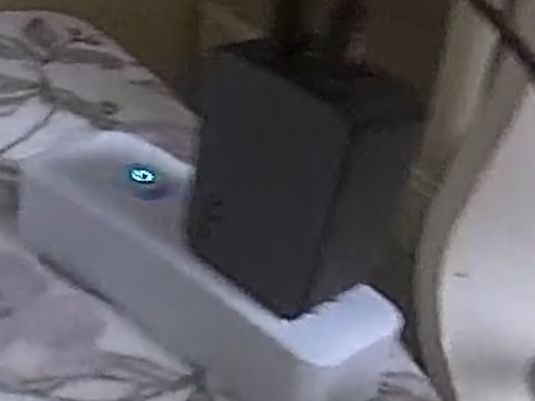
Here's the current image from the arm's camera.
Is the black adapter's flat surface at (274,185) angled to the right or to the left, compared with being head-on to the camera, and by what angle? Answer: left by 36°
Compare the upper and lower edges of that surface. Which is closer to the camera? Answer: upper
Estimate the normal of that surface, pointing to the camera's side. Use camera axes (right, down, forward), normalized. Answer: x=-0.57, y=0.30, z=-0.77
